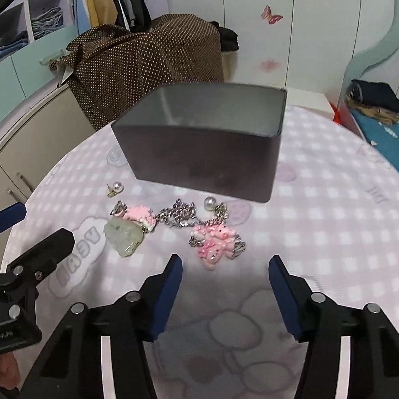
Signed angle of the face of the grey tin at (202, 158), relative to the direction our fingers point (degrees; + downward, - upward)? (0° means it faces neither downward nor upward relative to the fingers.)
41
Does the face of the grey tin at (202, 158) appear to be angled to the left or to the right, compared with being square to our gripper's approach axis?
left
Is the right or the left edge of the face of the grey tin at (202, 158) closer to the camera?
right
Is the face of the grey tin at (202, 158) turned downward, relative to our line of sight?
yes
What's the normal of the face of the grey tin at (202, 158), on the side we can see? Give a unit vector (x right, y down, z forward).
(-0.36, 0.77, -0.54)
